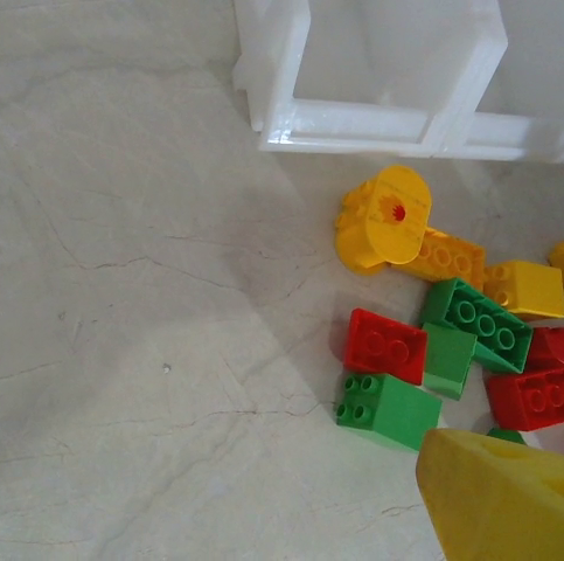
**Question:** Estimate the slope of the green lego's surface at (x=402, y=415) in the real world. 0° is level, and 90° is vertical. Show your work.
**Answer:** Normal (right, down, forward): [0.44, -0.21, -0.87]
Up: [0.46, -0.21, -0.87]
Result: 1 degree.

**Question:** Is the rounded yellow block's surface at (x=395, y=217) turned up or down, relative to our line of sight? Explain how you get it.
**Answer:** Normal (right, down, forward): [0.44, -0.21, -0.88]
Result: Up.

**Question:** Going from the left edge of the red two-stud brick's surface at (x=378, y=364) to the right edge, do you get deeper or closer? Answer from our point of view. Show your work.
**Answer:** Normal (right, down, forward): [0.42, -0.24, -0.87]
Result: Deeper.

